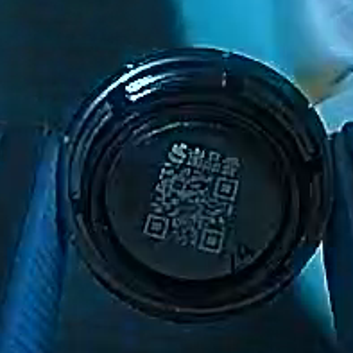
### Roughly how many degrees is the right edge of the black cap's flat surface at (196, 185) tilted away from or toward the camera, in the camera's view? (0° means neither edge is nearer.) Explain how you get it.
Normal (right, down, forward): [-0.04, -0.19, -0.98]
Result: 1° toward

